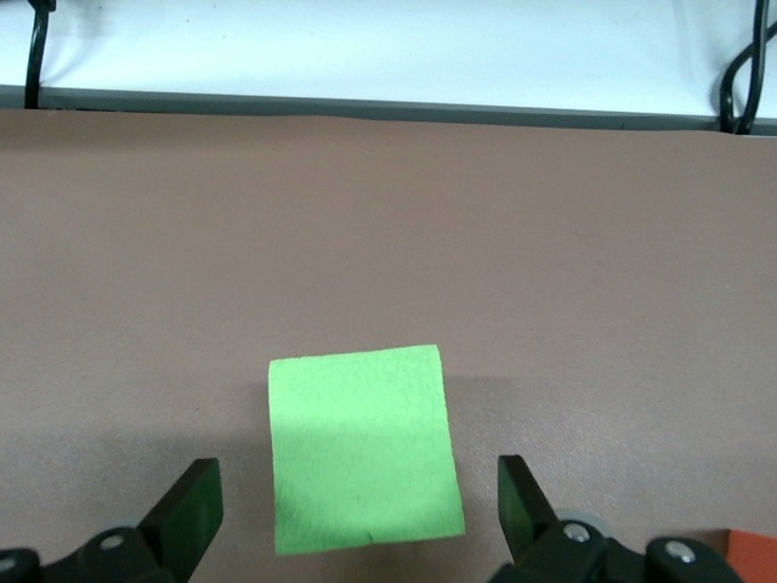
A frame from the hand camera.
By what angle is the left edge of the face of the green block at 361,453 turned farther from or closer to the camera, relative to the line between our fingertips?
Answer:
farther from the camera by 4 degrees
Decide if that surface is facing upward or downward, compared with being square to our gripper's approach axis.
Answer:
upward
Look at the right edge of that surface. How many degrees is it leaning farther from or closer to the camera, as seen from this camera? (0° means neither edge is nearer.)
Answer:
closer to the camera by 7 degrees
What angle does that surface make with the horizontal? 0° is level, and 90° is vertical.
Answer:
4 degrees
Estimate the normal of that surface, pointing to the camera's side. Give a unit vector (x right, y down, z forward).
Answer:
(-0.07, -0.33, -0.94)
